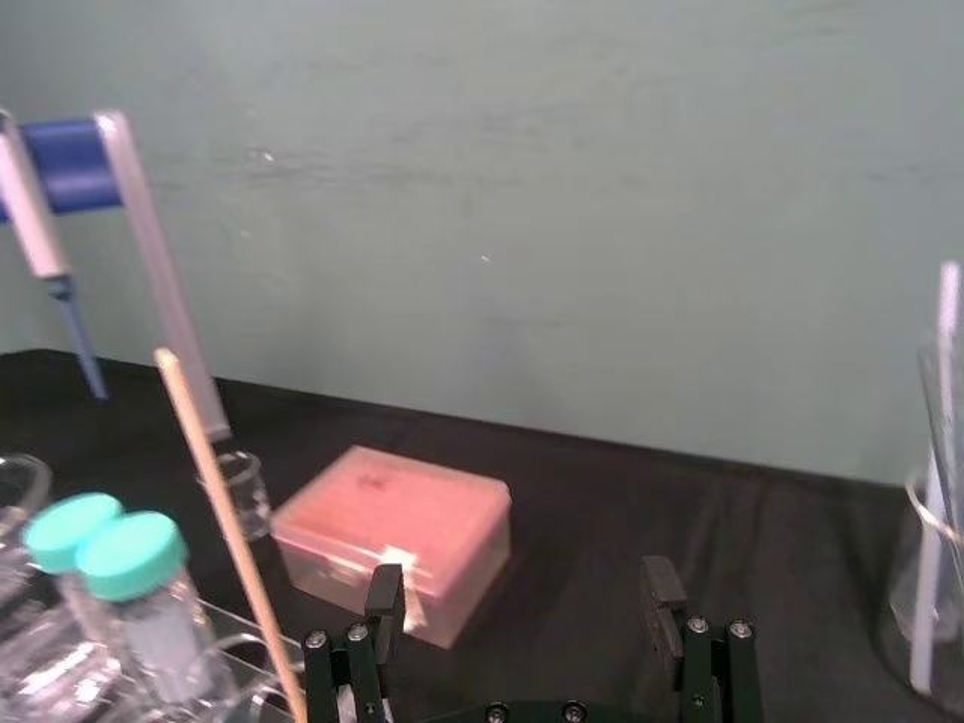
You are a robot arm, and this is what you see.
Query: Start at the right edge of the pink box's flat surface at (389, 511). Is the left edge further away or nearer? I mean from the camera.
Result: further away
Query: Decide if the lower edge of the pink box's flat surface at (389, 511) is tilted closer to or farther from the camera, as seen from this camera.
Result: closer
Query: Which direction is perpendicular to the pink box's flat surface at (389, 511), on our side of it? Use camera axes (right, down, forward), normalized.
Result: [-0.07, -0.89, -0.45]
